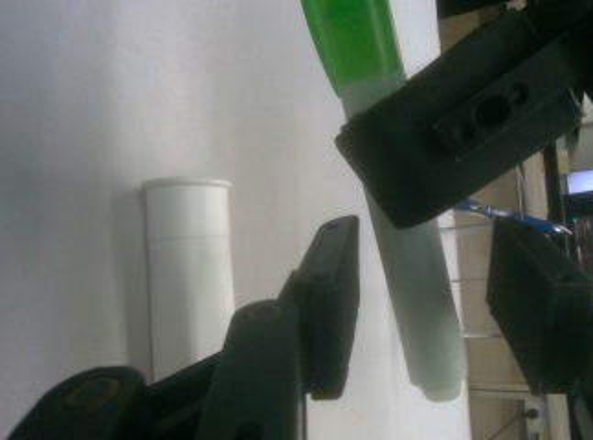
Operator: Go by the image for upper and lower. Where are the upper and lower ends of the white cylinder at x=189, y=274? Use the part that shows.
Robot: x=182, y=180 and x=196, y=373
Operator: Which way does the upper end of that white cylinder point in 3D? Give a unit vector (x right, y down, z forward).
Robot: [-0.07, -1.00, 0.00]
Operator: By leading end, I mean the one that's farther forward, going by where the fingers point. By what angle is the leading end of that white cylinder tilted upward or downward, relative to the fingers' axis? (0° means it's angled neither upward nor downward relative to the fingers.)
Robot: up by 73°
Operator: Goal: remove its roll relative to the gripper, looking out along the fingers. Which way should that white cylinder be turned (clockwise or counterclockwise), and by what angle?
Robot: turn it CW by 4°
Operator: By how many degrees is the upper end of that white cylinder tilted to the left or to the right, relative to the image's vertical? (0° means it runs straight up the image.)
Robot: left by 4°
